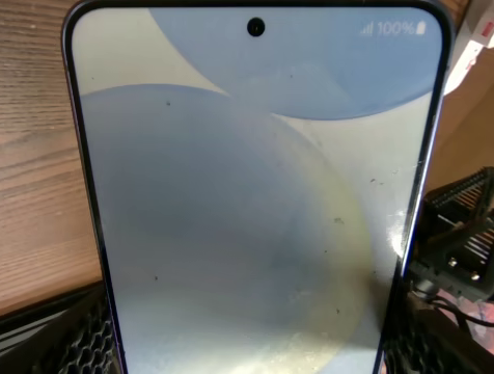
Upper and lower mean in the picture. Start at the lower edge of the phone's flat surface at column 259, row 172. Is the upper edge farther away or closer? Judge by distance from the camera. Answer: Closer
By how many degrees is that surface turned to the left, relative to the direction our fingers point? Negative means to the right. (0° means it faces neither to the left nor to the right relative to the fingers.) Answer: 1
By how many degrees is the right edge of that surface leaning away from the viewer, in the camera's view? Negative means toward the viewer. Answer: 3
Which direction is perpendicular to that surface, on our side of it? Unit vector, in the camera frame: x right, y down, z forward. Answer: (0.01, 0.35, -0.94)
